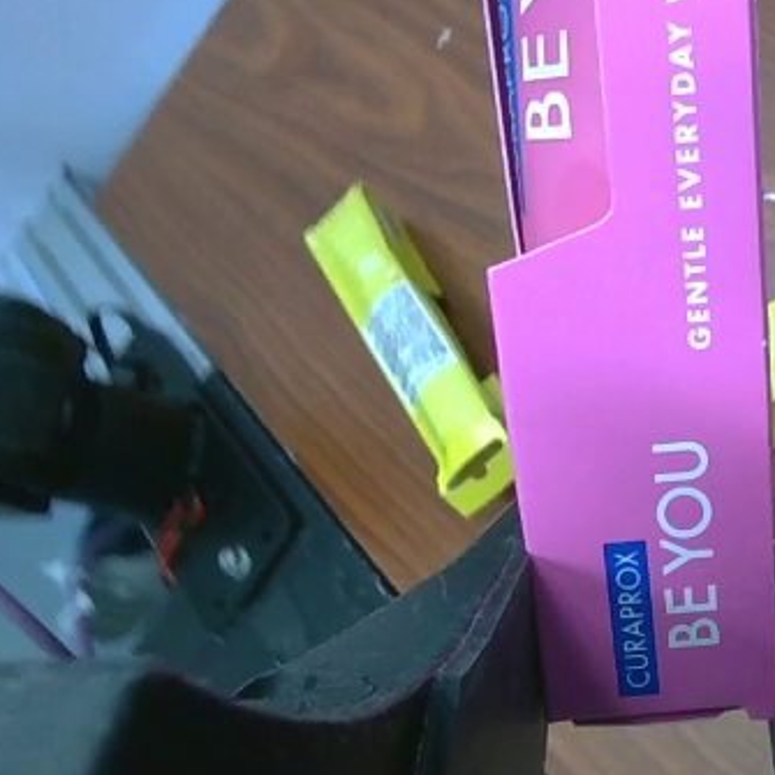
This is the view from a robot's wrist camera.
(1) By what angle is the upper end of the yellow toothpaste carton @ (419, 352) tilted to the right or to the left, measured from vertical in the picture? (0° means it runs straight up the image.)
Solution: to the left by 29 degrees
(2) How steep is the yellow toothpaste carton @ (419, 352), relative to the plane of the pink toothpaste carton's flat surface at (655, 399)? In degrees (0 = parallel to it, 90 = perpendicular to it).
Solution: 45 degrees
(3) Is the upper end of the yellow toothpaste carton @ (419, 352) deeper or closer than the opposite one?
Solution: deeper
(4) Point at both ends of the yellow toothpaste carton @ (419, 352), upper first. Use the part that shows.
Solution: (333, 195) and (500, 500)
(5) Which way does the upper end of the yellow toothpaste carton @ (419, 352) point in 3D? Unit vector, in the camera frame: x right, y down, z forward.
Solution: (-0.33, -0.68, 0.66)
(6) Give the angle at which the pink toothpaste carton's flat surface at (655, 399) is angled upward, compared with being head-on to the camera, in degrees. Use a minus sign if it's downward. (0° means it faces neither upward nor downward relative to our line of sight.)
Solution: -15
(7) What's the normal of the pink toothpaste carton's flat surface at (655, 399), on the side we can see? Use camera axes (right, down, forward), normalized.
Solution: (-0.25, 0.25, -0.93)
